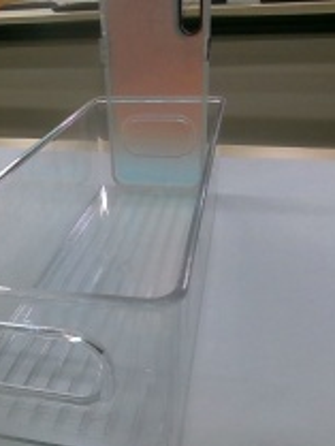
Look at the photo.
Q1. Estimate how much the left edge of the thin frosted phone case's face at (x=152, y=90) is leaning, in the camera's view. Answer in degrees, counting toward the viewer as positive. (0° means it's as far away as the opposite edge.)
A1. -8

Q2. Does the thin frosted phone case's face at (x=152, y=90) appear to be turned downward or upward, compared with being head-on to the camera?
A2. Downward

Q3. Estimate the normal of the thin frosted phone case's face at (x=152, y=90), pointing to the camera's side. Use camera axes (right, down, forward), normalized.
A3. x=-0.11, y=0.48, z=-0.87

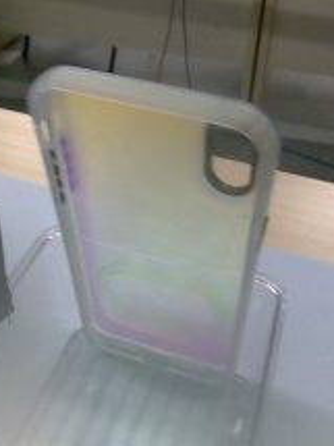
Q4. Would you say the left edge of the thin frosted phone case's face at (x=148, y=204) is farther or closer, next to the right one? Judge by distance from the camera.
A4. Farther

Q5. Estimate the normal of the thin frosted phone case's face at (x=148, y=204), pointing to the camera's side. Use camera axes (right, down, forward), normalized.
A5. x=-0.27, y=0.73, z=-0.63

